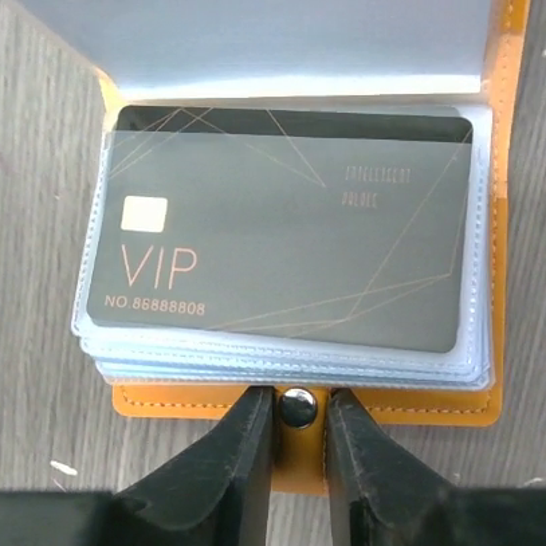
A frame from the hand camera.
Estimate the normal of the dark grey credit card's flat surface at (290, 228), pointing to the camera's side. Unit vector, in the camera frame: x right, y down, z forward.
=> x=-0.18, y=-0.20, z=-0.96
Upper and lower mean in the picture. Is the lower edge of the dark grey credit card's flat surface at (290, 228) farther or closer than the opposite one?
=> closer
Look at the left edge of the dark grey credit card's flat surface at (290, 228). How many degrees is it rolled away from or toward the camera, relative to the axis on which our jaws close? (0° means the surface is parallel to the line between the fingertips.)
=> away by 7°
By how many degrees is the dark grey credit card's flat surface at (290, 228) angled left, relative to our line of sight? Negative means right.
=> 9
